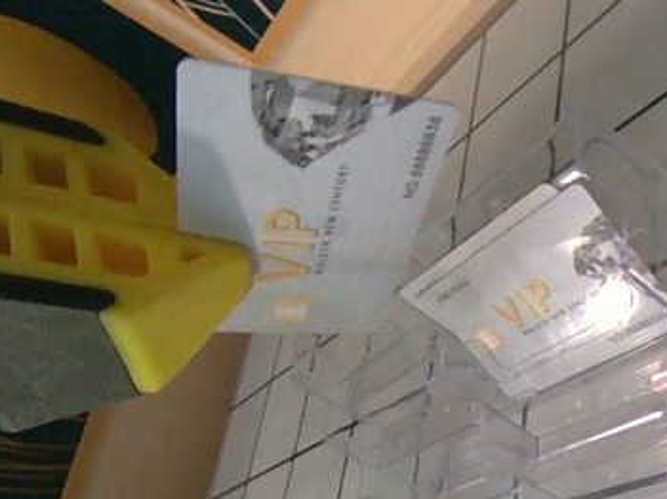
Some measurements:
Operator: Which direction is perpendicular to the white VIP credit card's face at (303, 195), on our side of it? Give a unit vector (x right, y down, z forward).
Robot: (0.10, 0.76, -0.64)
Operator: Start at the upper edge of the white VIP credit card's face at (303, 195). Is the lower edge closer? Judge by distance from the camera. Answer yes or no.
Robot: no
